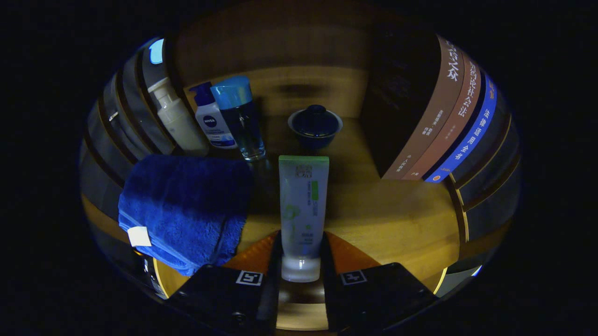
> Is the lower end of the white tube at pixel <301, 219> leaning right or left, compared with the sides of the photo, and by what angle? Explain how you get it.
Ends: lower <300, 282>; upper <302, 155>
Result: 1 deg left
